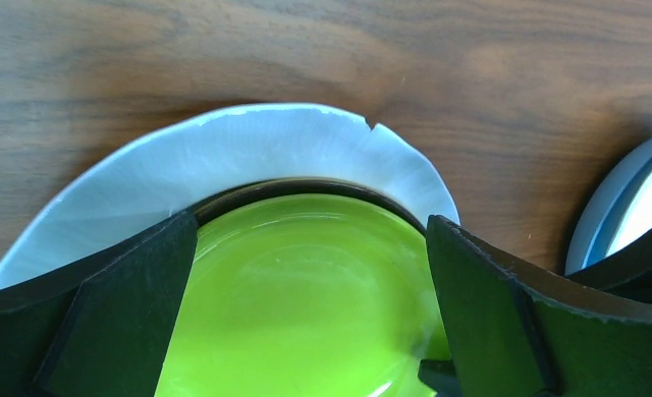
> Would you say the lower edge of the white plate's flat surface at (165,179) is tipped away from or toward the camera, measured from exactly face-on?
Away.
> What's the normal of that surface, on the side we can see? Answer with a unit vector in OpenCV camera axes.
(0.44, 0.47, -0.77)
